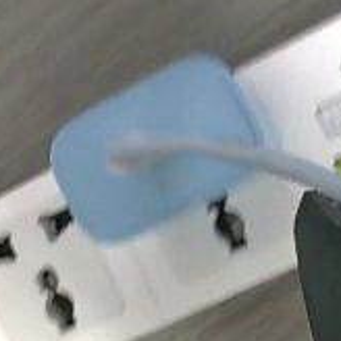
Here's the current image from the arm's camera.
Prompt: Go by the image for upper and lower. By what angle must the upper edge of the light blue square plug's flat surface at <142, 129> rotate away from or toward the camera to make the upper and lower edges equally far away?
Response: Turn it 1 degree away from the camera.

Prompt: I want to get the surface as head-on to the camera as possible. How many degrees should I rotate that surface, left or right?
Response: Turn it 14 degrees right.

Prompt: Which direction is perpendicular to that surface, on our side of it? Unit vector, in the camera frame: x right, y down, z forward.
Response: (-0.21, 0.07, -0.97)

